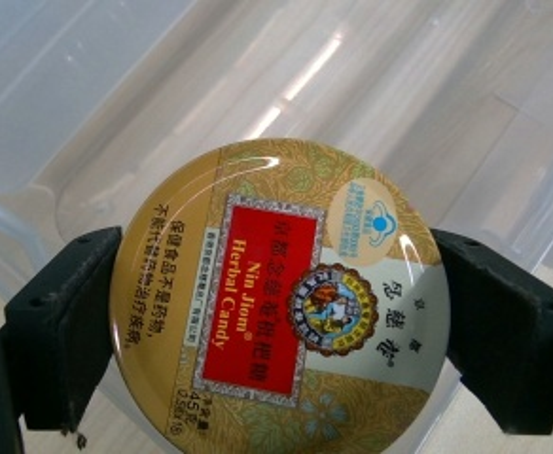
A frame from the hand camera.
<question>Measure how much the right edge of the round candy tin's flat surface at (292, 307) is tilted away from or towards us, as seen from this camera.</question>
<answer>away by 6 degrees</answer>
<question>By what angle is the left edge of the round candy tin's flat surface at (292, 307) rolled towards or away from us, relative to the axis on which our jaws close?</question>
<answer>away by 2 degrees</answer>
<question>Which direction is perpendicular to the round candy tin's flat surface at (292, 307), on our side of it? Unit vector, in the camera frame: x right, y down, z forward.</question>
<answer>[0.07, -0.13, -0.99]</answer>
